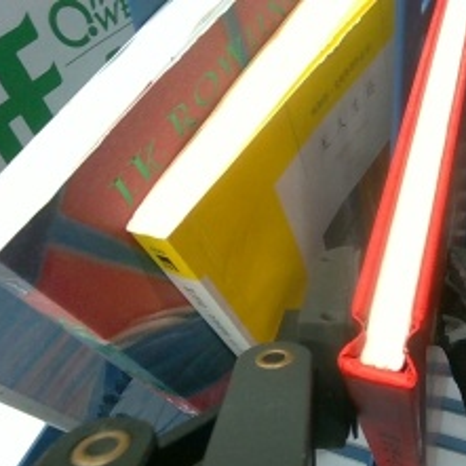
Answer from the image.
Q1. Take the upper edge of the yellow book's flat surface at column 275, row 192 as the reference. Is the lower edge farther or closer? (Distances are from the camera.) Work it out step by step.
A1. Normal (right, down, forward): (0.75, 0.27, -0.60)
Result: Farther.

